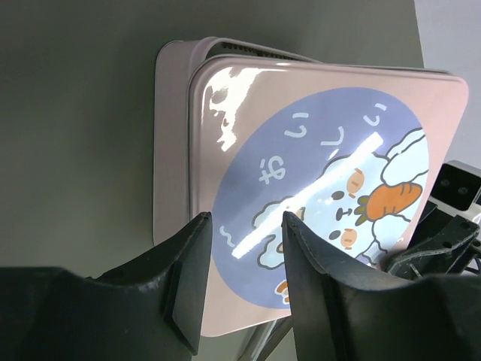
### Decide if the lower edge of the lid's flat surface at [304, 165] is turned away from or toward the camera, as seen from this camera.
Away from the camera.

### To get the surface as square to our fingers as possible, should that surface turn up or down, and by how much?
Turn it 23 degrees down.

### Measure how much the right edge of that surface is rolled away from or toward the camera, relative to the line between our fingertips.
24 degrees away from the camera.

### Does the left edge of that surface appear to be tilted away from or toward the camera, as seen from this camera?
Toward the camera.

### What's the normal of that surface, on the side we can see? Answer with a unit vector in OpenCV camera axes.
(0.38, 0.40, -0.83)

